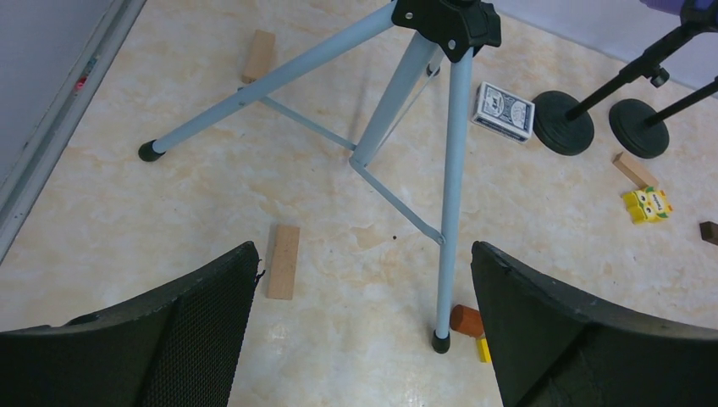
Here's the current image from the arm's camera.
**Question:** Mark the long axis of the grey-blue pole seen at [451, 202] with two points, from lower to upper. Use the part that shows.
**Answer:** [440, 351] and [462, 49]

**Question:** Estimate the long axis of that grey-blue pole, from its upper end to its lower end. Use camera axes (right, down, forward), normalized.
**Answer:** [0.08, 0.83, 0.56]

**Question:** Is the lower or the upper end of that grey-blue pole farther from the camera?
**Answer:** lower

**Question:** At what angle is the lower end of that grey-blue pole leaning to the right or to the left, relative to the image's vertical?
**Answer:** 4 degrees left

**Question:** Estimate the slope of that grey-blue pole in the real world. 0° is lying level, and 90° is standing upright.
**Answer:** 50 degrees

